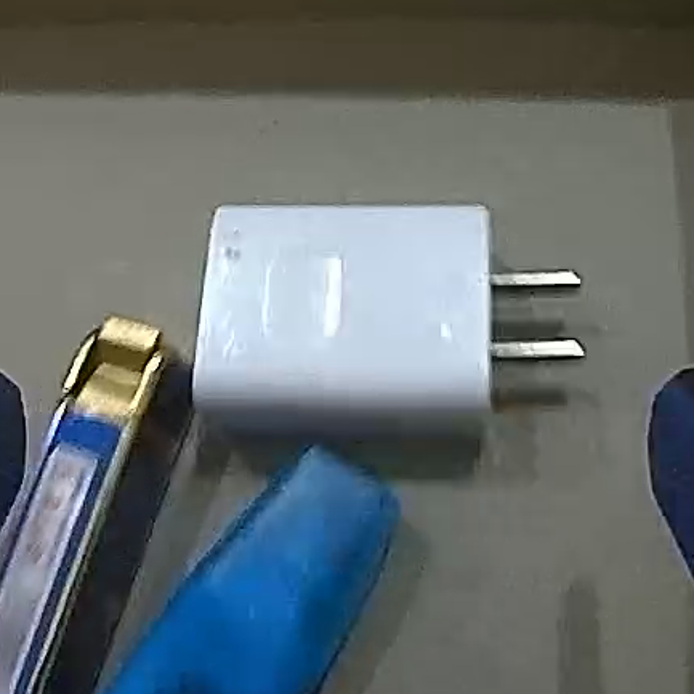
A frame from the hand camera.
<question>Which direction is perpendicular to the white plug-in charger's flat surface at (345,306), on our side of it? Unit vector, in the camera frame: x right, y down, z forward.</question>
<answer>x=-0.10, y=-0.32, z=-0.94</answer>
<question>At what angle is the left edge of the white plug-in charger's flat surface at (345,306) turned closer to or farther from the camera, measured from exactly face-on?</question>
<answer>6° farther.</answer>
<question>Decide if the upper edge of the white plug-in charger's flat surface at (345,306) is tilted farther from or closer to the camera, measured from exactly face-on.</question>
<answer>Farther.</answer>
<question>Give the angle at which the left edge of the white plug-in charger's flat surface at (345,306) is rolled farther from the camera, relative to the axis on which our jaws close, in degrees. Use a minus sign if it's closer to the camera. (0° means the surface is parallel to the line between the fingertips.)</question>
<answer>7</answer>
